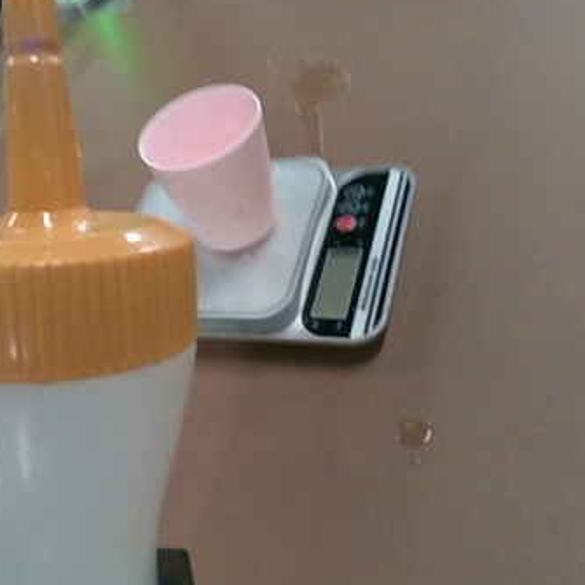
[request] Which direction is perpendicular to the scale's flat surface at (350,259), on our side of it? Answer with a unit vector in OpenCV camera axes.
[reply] [-0.23, -0.62, -0.75]
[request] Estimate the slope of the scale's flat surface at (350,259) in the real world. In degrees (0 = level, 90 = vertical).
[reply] 2 degrees
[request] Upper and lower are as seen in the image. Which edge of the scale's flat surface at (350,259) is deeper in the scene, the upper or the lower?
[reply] the upper edge
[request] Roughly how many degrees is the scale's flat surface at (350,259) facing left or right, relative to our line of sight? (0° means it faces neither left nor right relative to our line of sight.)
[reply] 13 degrees left
